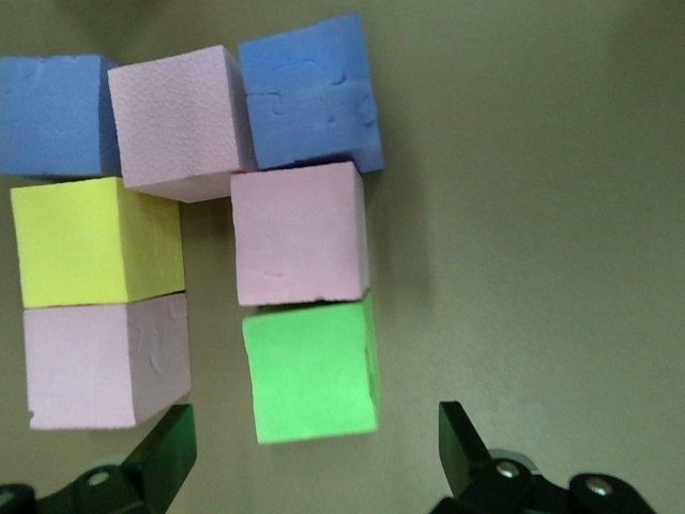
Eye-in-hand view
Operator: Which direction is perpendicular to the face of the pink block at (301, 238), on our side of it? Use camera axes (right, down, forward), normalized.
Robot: x=-0.13, y=0.01, z=-0.99
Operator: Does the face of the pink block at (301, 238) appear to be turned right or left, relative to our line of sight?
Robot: Left.
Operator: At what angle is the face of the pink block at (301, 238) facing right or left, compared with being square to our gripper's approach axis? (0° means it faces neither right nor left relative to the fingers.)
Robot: 8 deg left.
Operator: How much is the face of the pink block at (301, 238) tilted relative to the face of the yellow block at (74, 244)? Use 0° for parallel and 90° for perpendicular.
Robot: 2 deg.
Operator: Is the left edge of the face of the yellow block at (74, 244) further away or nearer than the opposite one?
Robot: Further away.
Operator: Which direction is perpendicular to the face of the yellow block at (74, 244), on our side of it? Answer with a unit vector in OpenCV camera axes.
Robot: x=-0.09, y=0.01, z=-1.00
